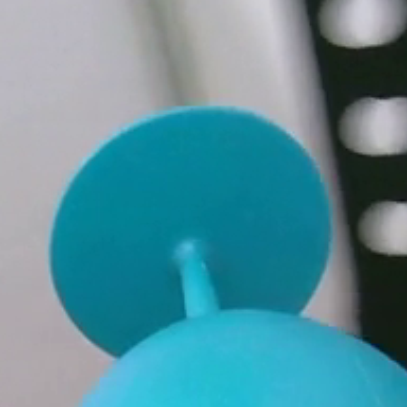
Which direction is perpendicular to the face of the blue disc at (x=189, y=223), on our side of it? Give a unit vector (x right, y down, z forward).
(0.17, 0.12, -0.98)
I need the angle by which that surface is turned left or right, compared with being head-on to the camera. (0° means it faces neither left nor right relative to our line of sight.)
9° right.
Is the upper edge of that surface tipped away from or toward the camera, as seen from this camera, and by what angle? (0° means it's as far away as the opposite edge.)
8° toward the camera.
